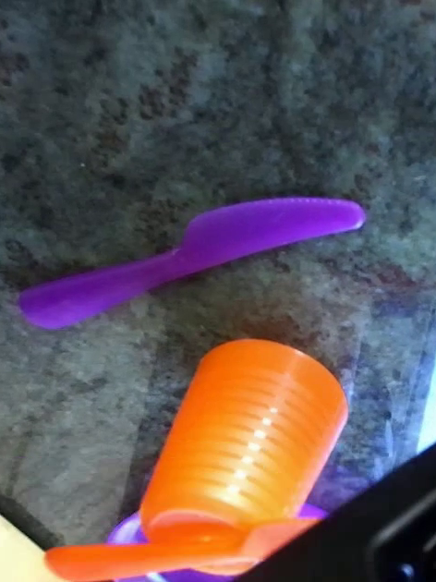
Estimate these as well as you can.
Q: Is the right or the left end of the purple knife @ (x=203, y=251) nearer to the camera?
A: the right end
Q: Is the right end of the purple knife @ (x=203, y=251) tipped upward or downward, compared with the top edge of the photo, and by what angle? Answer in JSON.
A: {"direction": "up", "degrees": 21}
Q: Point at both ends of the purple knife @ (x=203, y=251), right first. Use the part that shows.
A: (x=357, y=192) and (x=24, y=319)
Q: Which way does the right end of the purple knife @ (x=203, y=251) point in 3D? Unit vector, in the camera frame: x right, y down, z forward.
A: (0.74, -0.29, -0.61)
